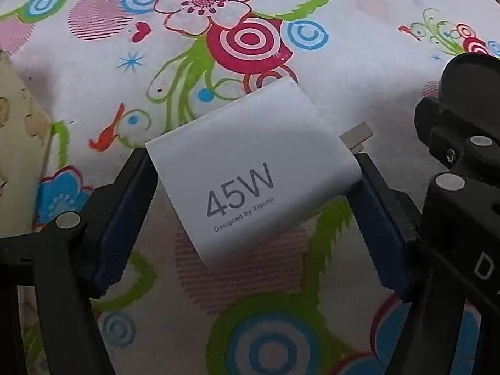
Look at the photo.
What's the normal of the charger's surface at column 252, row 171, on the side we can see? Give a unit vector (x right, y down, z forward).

[0.00, -0.26, -0.96]

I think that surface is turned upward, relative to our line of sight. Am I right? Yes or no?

yes

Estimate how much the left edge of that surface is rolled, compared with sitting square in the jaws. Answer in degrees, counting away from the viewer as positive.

1

